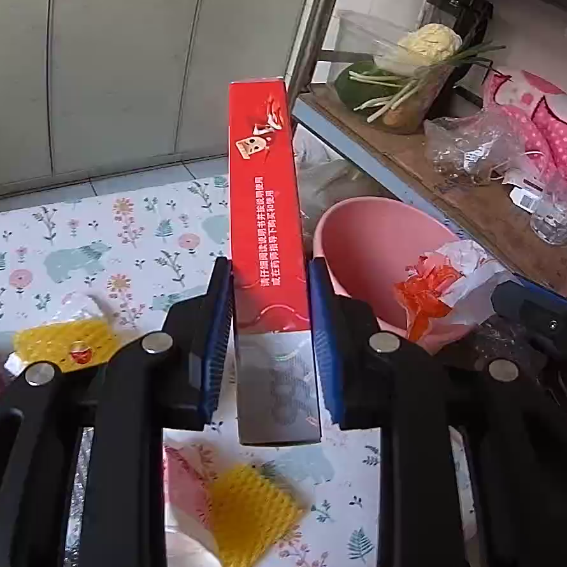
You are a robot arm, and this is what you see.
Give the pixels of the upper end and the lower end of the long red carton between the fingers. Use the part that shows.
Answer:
(255, 79) and (281, 444)
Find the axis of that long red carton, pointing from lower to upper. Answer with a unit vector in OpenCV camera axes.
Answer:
[-0.08, -0.95, 0.29]
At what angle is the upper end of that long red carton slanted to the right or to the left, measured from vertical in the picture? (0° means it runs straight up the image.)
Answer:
left by 4°
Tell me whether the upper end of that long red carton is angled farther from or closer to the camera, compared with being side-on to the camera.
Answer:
farther
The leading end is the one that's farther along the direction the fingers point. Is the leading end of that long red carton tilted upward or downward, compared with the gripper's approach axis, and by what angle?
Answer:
up by 41°
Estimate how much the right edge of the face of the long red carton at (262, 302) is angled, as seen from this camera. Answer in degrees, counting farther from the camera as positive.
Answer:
-4
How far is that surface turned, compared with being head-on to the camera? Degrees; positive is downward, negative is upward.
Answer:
-15
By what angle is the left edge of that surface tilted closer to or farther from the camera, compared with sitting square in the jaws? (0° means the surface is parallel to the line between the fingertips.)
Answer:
farther by 4°
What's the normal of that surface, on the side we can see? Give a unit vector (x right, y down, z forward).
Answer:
[-0.03, -0.30, -0.95]
